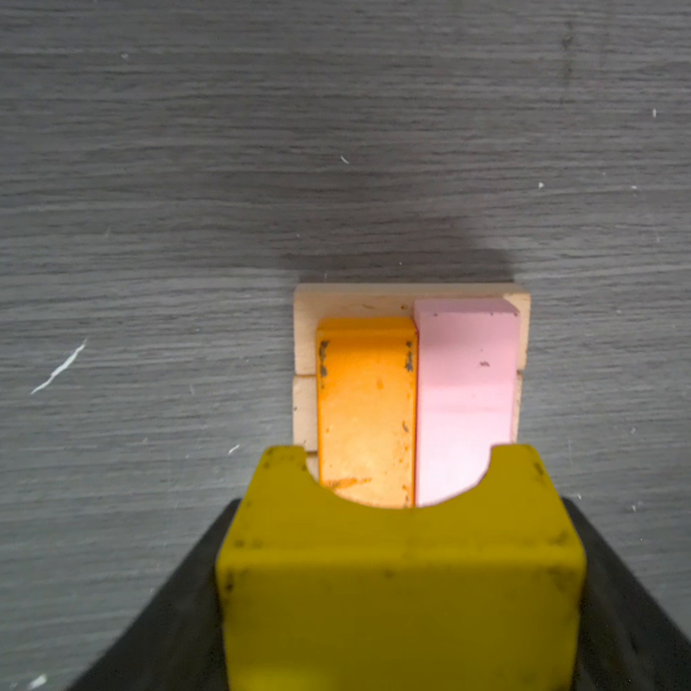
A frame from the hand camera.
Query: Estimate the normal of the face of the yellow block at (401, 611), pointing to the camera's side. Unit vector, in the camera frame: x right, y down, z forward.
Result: [-0.11, 0.15, -0.98]
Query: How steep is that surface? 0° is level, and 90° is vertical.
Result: 12 degrees
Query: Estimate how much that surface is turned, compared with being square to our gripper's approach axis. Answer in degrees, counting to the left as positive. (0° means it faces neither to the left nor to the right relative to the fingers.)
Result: 1
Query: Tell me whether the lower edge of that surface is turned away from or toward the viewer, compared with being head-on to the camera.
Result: away
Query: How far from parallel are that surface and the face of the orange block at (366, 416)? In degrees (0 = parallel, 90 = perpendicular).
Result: 12 degrees
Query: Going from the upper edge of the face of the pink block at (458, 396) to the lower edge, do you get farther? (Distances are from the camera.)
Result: yes
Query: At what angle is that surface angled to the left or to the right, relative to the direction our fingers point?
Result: right by 5 degrees
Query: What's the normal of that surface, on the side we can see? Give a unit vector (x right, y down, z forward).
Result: [-0.02, 0.34, -0.94]
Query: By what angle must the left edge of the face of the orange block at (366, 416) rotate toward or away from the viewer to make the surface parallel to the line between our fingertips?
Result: turn it away from the viewer by 3 degrees
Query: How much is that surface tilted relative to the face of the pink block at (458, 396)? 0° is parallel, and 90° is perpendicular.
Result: 1 degree
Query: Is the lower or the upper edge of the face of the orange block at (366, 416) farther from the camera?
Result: lower
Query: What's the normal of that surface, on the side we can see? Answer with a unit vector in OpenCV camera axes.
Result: [-0.03, 0.34, -0.94]
